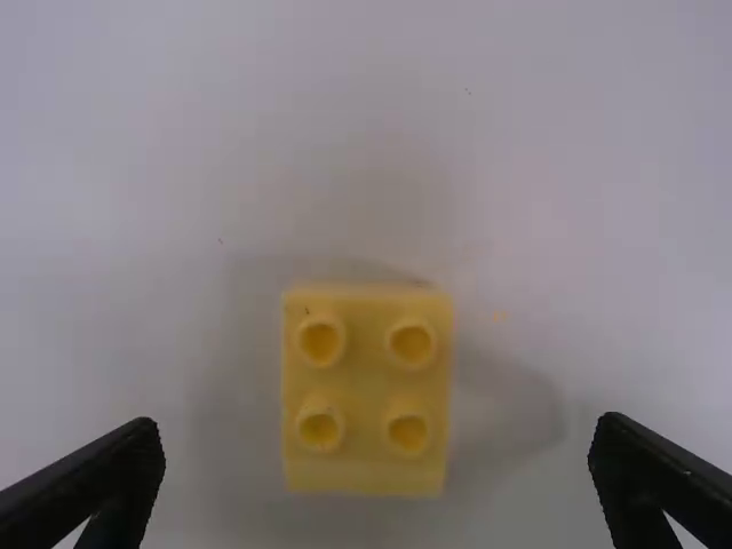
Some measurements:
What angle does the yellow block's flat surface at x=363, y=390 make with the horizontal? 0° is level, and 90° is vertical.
1°
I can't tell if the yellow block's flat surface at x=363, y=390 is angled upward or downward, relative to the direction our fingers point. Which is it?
Upward
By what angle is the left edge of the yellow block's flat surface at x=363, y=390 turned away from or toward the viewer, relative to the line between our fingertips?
2° away from the viewer
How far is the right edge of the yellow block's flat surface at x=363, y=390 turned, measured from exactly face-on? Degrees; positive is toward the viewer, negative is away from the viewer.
3
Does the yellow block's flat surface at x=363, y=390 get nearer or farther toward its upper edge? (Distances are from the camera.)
Nearer
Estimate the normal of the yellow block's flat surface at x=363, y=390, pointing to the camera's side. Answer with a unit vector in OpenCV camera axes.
x=-0.05, y=0.11, z=-0.99
